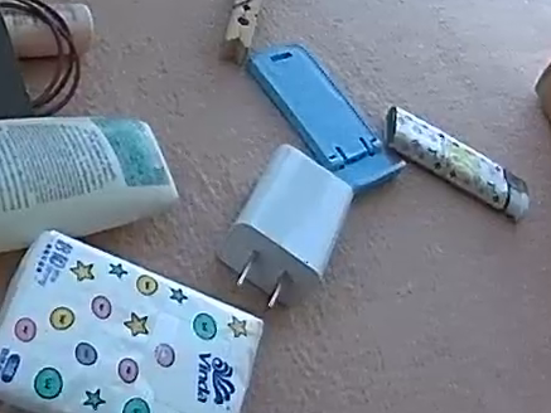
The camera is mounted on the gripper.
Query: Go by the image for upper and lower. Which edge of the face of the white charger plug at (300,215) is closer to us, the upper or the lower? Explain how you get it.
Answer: Normal (right, down, forward): (0.44, -0.57, -0.69)
Result: lower
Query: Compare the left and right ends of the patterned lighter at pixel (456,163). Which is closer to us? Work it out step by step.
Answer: Ends: left (382,120); right (527,209)
Axis, right to left (right, down, forward): (-0.88, -0.43, -0.21)
Result: left
